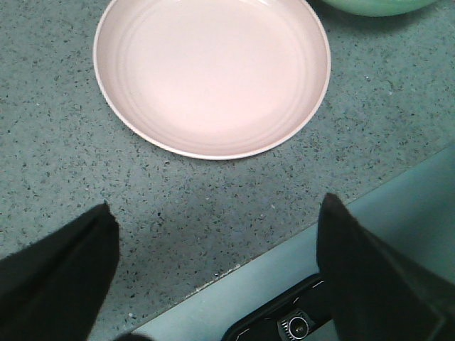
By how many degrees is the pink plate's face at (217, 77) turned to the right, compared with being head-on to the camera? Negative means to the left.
4
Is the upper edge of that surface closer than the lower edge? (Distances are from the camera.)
No
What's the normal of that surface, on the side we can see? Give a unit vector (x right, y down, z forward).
[0.08, -0.30, -0.95]
